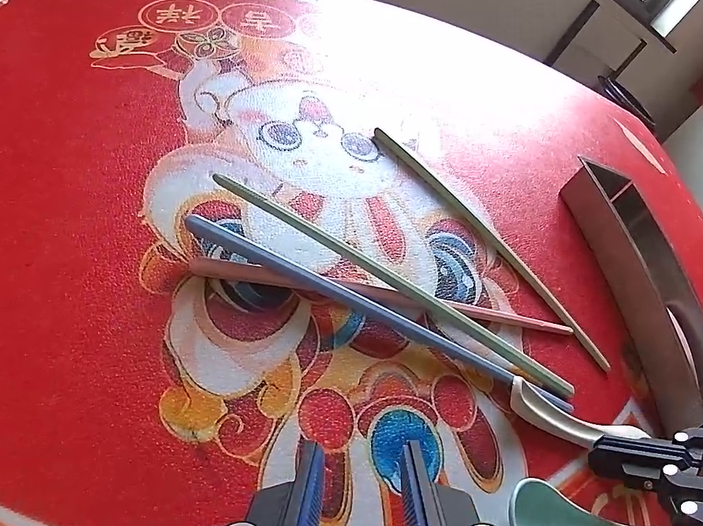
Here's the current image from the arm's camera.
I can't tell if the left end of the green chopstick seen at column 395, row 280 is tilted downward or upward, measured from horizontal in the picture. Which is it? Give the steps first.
Ends: left column 213, row 175; right column 571, row 395
Result: upward
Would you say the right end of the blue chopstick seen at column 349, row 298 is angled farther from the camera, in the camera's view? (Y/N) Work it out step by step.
Ends: right column 514, row 381; left column 184, row 219
Axis, left to right (right, down, forward): x=0.88, y=0.45, z=0.14
Result: Y
